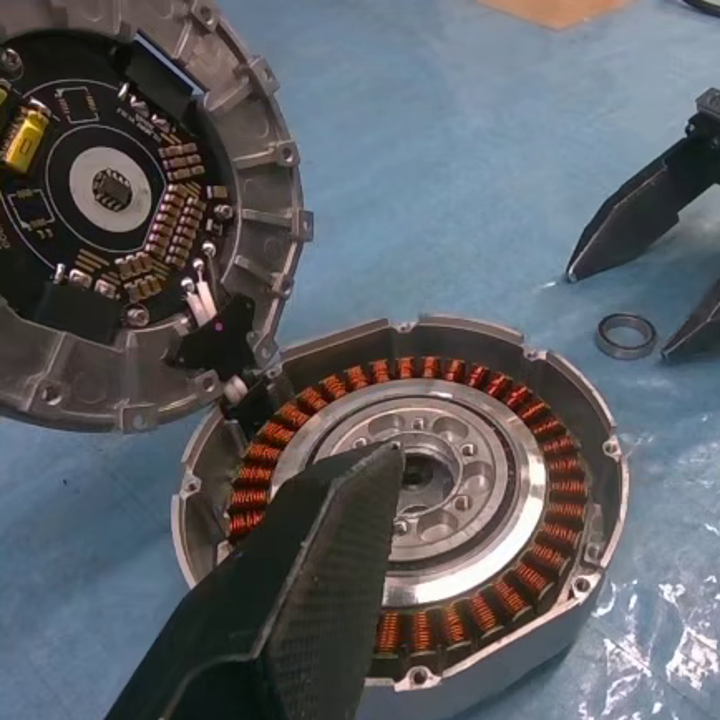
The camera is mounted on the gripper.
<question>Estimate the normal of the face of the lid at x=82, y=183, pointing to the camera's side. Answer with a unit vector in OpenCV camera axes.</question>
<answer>x=0.72, y=0.03, z=-0.70</answer>
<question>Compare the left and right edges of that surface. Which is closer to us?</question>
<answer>Left.</answer>
